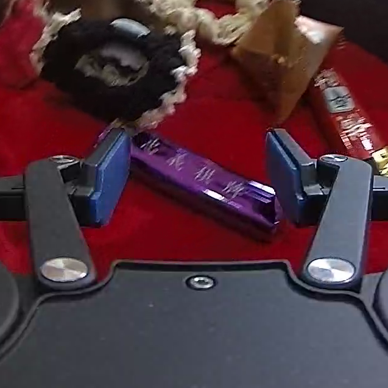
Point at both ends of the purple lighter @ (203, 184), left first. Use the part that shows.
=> (128, 144) and (280, 222)
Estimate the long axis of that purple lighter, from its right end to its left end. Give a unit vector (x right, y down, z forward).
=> [-0.86, -0.47, 0.21]
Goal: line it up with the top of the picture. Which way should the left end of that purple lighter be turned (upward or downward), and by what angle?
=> Turn it 27 degrees downward.
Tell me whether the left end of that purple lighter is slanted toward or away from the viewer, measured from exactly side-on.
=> Away from the viewer.
